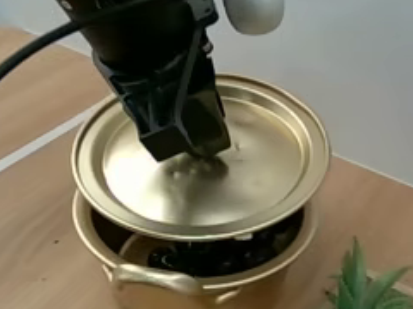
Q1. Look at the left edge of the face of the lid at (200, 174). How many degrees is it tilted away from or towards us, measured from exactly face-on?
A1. 4° away.

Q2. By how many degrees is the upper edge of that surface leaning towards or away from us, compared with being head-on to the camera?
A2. 47° away.

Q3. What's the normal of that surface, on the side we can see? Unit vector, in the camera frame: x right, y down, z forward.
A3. (-0.03, -0.75, -0.66)

